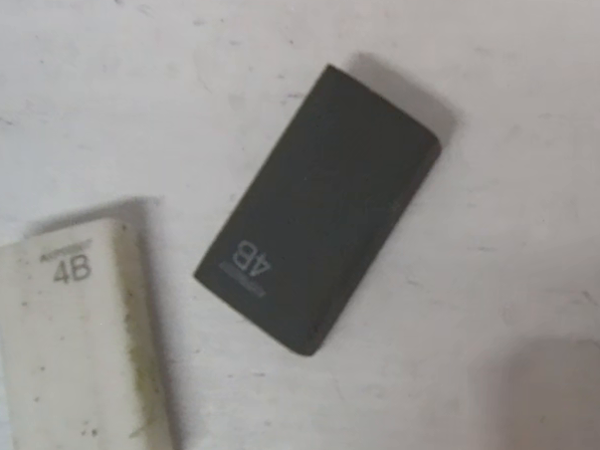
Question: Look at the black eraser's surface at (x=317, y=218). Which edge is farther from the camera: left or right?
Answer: left

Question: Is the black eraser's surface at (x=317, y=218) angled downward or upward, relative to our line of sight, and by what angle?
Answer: up by 10°

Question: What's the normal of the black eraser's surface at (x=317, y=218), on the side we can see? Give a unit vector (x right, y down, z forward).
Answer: (-0.24, -0.16, -0.96)

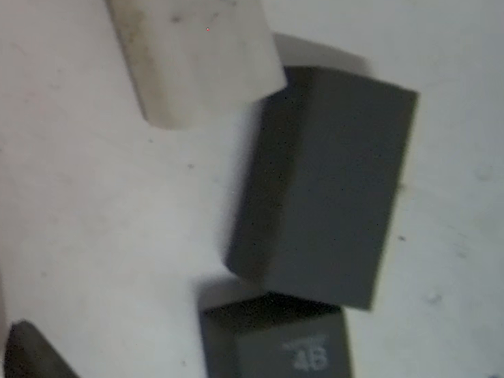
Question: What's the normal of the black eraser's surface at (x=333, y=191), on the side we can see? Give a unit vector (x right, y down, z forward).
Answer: (0.66, 0.21, -0.72)

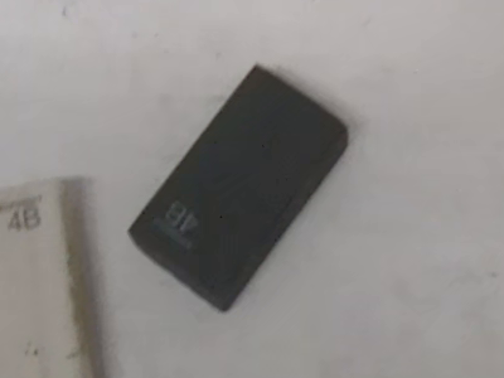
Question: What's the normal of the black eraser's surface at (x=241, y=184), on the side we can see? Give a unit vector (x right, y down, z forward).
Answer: (-0.04, -0.45, -0.89)

